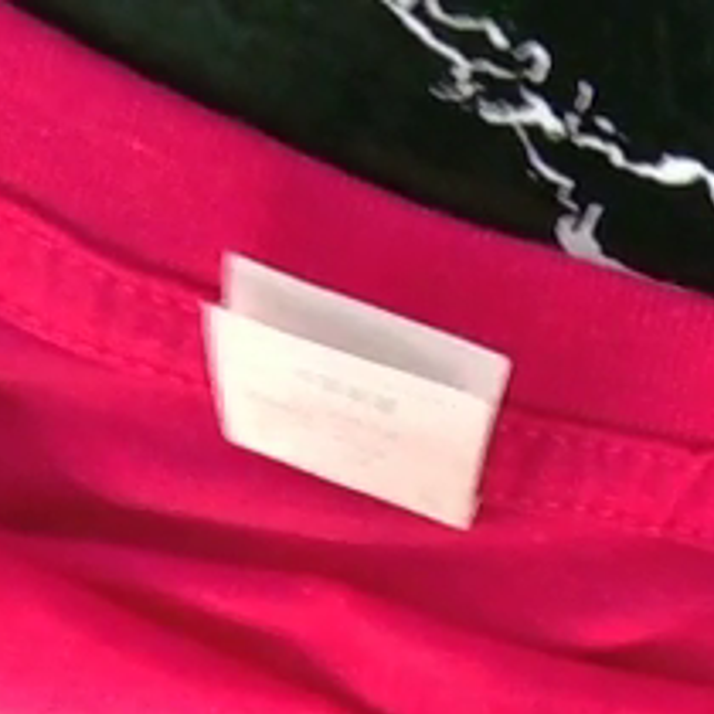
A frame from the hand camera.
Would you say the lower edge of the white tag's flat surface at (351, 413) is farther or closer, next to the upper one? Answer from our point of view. Farther
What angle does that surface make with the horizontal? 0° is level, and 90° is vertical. 36°
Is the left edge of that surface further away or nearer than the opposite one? Further away
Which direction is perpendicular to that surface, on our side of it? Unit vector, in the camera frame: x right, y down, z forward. (-0.33, 0.81, -0.49)
